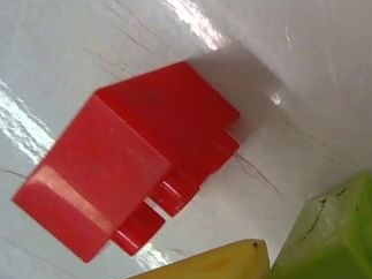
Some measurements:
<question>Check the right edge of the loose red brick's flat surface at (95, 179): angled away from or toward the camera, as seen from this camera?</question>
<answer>Toward.</answer>
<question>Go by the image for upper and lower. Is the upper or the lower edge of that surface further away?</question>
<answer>Lower.</answer>
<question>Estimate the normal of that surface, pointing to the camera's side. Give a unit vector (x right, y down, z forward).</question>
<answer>x=-0.43, y=0.32, z=-0.84</answer>
